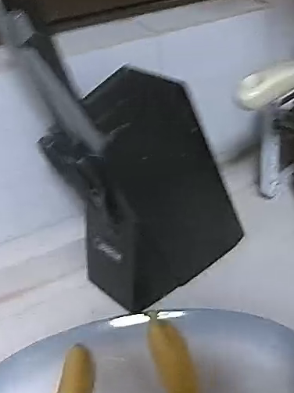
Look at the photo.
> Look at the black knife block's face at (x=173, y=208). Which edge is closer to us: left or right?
Left.
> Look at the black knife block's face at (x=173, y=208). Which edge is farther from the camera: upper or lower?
Lower.
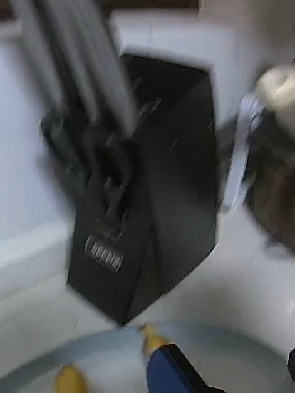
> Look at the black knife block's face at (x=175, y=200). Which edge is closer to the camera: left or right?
Left.
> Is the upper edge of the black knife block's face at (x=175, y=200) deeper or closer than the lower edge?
Closer.
